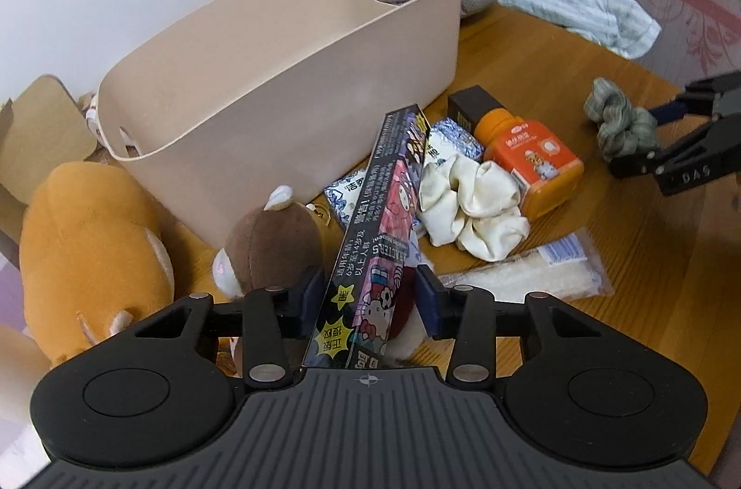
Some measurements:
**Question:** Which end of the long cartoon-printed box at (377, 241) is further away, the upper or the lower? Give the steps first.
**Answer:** Ends: upper (410, 103); lower (342, 378)
Axis, lower to upper (right, down, forward): x=0.21, y=-0.82, z=0.53
Result: the upper end

